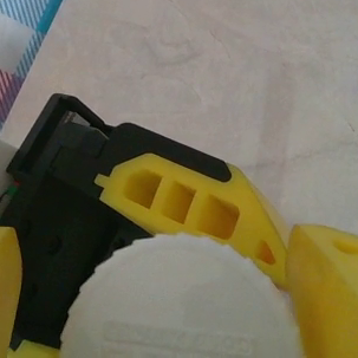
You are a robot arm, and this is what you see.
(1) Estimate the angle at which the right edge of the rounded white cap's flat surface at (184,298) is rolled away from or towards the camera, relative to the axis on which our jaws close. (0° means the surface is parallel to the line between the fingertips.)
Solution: 11° towards
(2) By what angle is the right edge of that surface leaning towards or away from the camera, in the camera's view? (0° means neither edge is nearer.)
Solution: 8° towards
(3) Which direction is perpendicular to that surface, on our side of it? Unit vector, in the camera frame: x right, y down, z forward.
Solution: [-0.15, -0.26, -0.95]
